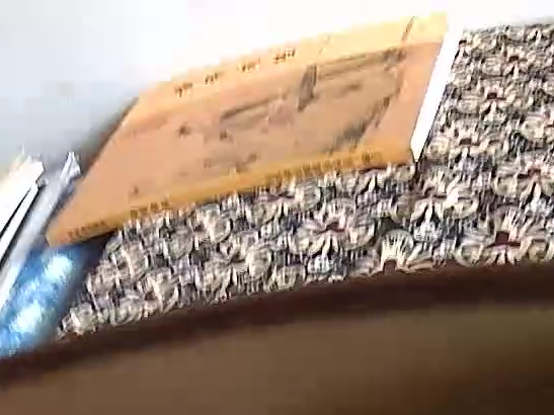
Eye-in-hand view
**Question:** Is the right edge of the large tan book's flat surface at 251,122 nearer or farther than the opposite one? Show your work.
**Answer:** Normal (right, down, forward): [-0.45, -0.73, -0.52]
Result: nearer

